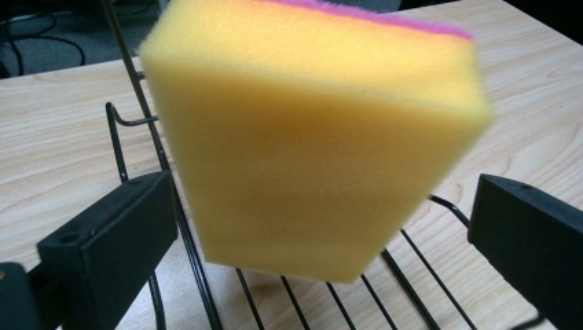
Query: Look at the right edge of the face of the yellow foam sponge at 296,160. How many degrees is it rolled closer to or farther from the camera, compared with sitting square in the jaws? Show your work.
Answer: Normal (right, down, forward): [-0.10, 0.76, -0.64]
Line between the fingertips: [1.00, 0.01, 0.00]
Result: 5° closer
